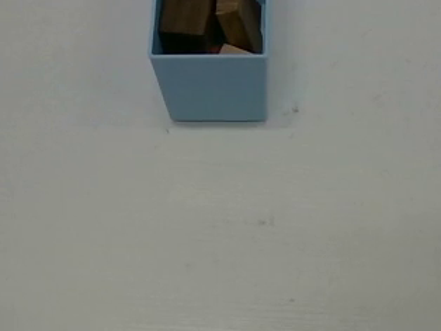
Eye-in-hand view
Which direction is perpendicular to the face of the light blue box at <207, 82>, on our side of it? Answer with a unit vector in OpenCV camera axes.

[-0.07, 0.85, -0.52]

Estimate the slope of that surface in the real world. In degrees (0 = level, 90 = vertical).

87 deg.

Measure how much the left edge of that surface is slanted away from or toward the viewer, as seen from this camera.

Away from the viewer by 7 deg.

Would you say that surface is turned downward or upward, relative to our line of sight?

Downward.

